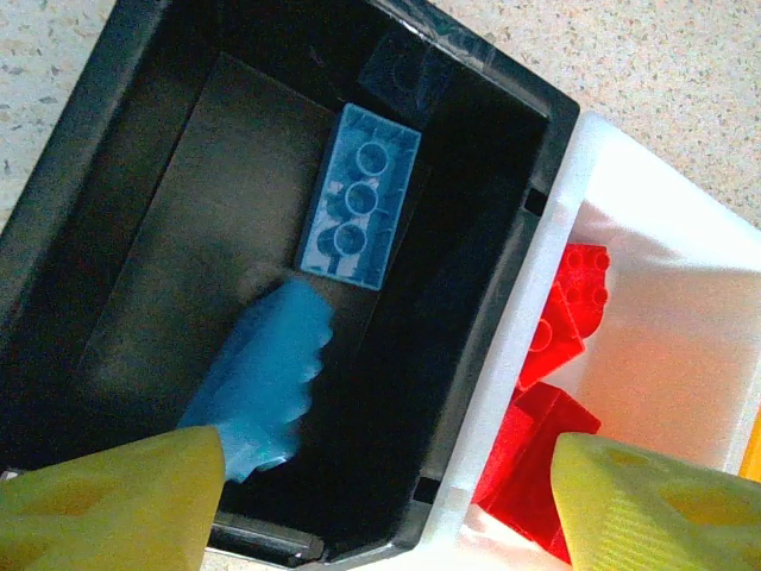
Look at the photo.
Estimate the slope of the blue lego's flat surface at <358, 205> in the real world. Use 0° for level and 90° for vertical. 3°
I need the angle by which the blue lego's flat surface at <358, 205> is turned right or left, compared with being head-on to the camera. right by 16°
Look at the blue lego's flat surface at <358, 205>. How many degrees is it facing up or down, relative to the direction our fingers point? up by 21°
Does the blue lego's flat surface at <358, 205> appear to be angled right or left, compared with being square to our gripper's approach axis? right
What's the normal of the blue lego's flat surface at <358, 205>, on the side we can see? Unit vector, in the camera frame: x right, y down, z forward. x=0.33, y=0.10, z=-0.94
